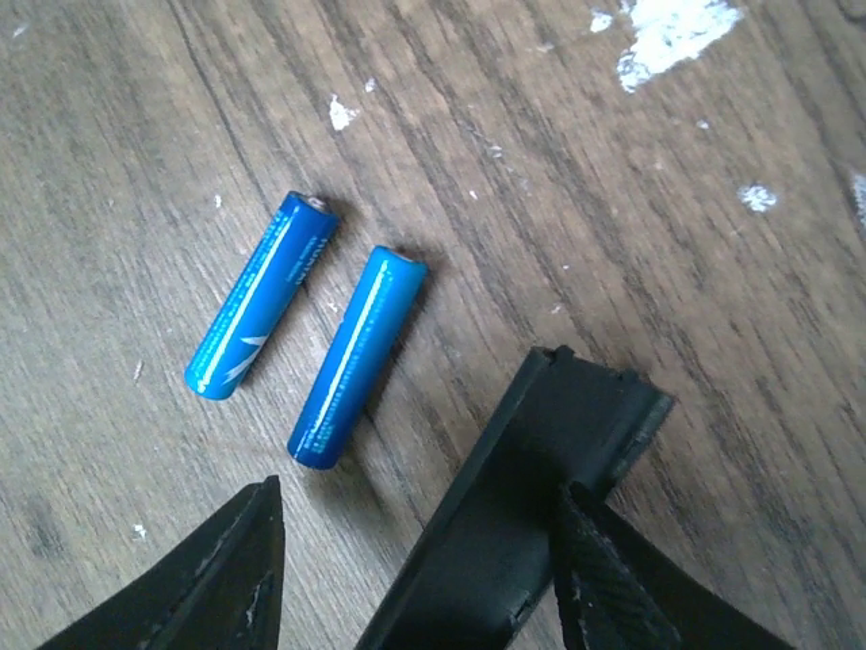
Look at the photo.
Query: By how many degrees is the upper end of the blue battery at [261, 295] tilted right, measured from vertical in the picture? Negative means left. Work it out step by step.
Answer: Ends: upper [318, 198]; lower [201, 395]
Result: 31
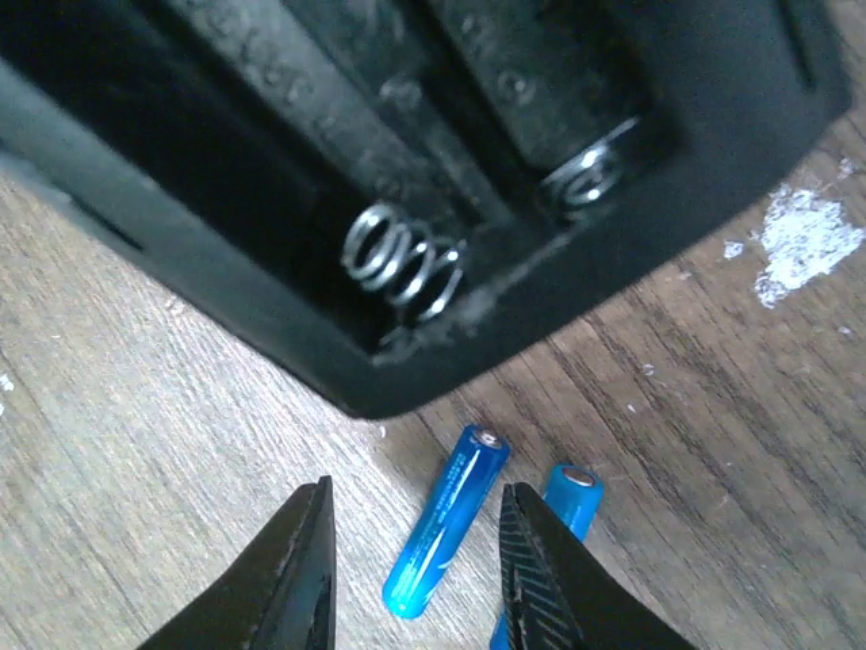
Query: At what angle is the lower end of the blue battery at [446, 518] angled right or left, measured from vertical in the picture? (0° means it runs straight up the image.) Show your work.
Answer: Ends: lower [393, 613]; upper [493, 432]
Result: left by 29°
